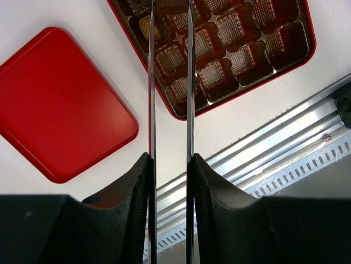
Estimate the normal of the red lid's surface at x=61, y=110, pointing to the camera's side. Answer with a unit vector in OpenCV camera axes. (0.00, 0.41, -0.91)
